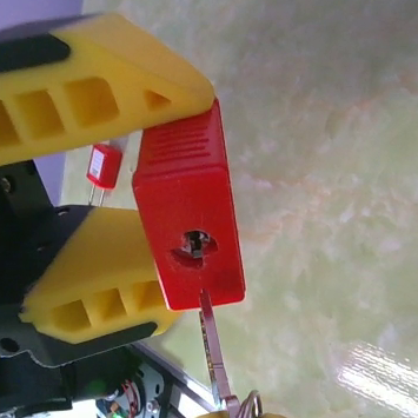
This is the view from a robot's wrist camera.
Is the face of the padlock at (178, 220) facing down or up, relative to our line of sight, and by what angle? down by 34 deg
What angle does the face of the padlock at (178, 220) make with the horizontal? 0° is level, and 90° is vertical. 60 deg
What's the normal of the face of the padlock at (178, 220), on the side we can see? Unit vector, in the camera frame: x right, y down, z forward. [0.00, 0.54, -0.84]
